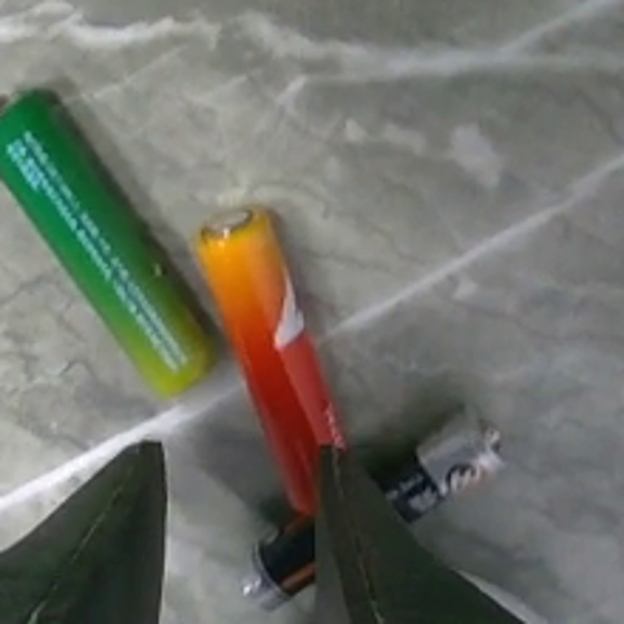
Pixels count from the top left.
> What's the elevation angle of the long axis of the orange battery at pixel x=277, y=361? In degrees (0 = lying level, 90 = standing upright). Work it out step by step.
Ends: upper x=231, y=212; lower x=323, y=510
Axis, lower to upper (right, down, forward): x=-0.25, y=-0.87, z=-0.41
Up: x=0.01, y=0.41, z=-0.91
Result: 1°
